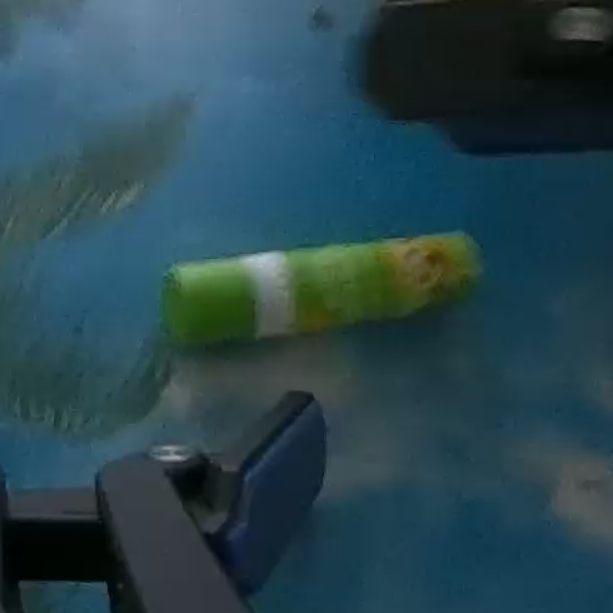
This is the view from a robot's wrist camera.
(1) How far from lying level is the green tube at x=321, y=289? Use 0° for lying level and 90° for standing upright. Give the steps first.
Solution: Ends: right x=480, y=265; left x=163, y=311
Axis, left to right (right, down, forward): x=0.89, y=-0.14, z=0.43
Up: x=0.33, y=-0.48, z=-0.81
Result: 1 degree.
